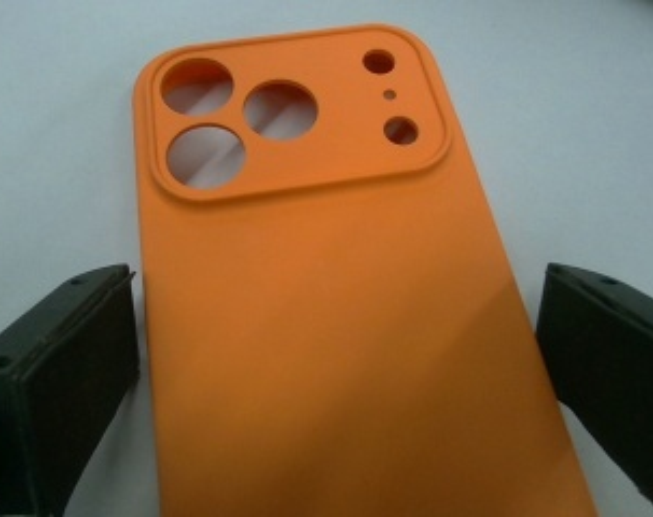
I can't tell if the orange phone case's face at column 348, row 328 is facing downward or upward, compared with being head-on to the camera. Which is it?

up

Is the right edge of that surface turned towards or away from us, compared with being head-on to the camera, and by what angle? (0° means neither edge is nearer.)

away by 8°

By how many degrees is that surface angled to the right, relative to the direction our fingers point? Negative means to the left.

0

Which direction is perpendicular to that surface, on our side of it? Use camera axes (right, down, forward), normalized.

[0.09, -0.31, -0.95]

